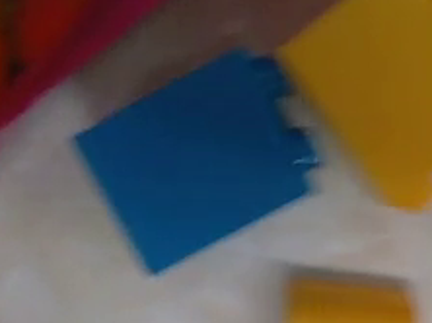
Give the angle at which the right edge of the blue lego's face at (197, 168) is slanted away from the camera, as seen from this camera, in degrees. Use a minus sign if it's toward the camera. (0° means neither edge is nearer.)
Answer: -1
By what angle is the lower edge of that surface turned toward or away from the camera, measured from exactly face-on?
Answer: 2° away
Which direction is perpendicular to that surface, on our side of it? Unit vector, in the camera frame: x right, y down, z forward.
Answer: (0.00, 0.03, -1.00)
